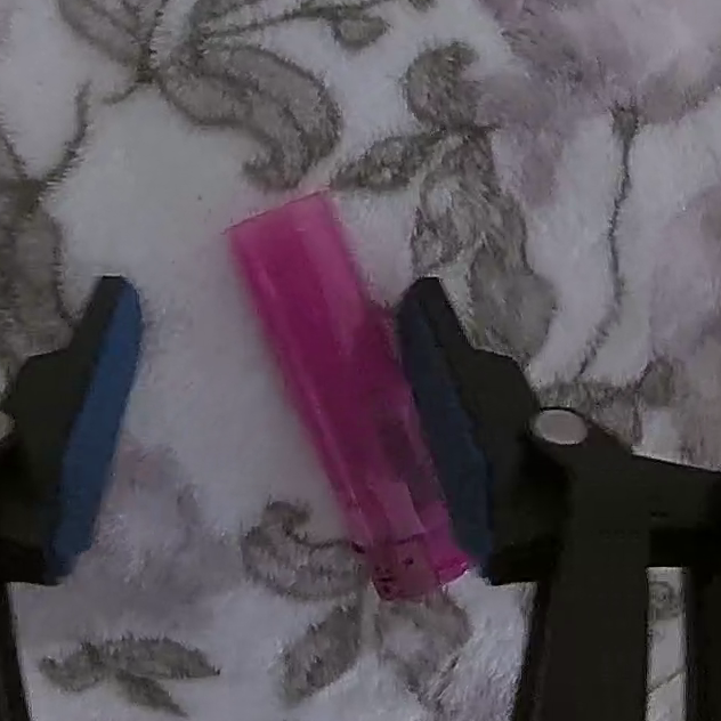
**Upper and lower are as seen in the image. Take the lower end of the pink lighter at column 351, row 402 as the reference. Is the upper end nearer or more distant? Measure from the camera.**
Nearer.

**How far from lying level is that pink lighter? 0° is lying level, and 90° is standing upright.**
5°.

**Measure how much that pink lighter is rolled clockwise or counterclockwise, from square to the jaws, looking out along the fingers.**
23° counterclockwise.

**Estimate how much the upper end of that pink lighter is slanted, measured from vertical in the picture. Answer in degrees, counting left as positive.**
20

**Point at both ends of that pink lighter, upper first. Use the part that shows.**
column 279, row 206 and column 424, row 596

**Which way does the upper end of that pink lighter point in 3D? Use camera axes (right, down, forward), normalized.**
[-0.34, -0.93, -0.15]

